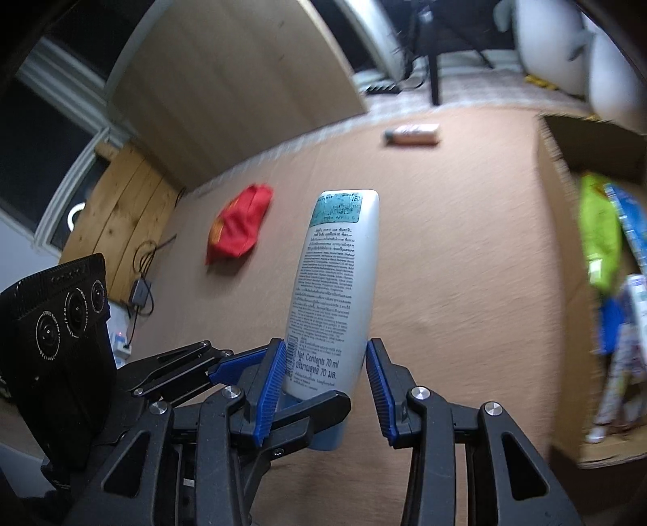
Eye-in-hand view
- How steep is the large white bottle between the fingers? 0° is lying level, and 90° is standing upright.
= 10 deg
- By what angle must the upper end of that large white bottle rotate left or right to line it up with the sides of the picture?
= turn it 10 deg left
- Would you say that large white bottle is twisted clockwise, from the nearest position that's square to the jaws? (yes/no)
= yes
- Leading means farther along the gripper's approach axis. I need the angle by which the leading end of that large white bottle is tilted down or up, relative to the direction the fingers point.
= 68 deg up
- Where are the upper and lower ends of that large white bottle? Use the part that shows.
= (353, 186) and (313, 412)
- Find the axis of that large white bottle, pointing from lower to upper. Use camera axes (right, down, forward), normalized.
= (0.18, -0.97, 0.19)
